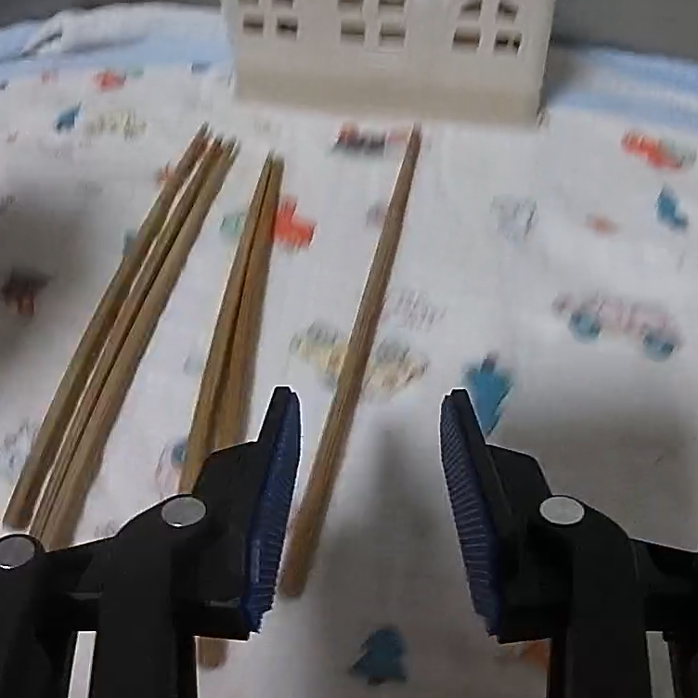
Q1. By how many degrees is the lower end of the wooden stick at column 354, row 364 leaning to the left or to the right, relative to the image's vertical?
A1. 16° left

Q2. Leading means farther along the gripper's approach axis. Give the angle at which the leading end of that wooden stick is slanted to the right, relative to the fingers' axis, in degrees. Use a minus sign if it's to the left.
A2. 15

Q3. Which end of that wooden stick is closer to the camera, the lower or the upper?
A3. lower

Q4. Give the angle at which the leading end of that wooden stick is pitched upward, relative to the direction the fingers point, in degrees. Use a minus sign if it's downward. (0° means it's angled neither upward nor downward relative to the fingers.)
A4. 32

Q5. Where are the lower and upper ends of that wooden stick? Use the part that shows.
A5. column 288, row 597 and column 419, row 128

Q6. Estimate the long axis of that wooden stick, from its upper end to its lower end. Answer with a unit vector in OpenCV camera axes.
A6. x=-0.23, y=0.80, z=-0.55

